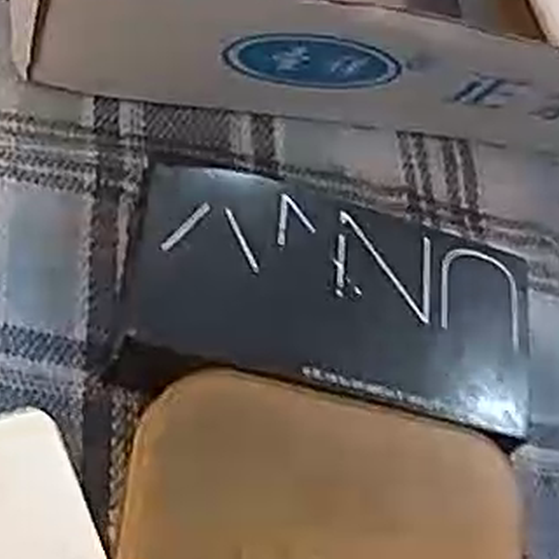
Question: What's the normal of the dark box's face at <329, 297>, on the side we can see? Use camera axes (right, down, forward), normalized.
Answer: x=0.36, y=-0.45, z=-0.82

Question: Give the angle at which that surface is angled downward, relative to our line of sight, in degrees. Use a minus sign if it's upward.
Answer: -28

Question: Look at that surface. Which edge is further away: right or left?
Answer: Right

